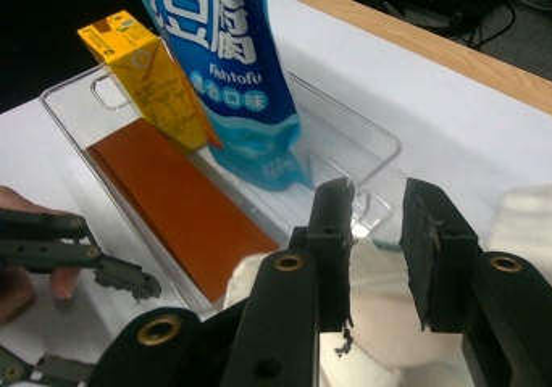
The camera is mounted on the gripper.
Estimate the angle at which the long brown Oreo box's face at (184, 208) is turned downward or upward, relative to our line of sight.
39 degrees up.
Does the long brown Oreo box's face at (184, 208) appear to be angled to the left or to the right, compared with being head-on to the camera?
Left.
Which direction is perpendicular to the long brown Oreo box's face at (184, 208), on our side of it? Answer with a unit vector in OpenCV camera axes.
[-0.20, -0.61, -0.77]
